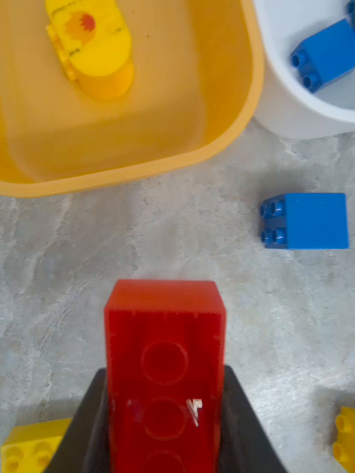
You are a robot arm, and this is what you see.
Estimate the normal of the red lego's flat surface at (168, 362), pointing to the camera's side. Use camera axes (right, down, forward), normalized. x=0.02, y=0.21, z=-0.98
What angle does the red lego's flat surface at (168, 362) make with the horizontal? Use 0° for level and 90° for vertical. 15°
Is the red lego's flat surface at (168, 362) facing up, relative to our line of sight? no
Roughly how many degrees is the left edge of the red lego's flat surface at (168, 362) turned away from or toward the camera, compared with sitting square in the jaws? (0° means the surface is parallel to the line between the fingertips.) 2° away from the camera
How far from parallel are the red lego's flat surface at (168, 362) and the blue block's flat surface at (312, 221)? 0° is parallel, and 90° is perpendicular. 15°
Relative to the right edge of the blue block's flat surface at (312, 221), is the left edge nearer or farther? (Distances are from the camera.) nearer
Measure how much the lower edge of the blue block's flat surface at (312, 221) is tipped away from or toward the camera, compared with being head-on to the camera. 5° toward the camera
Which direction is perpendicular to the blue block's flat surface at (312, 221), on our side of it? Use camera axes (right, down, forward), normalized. x=0.13, y=-0.02, z=-0.99
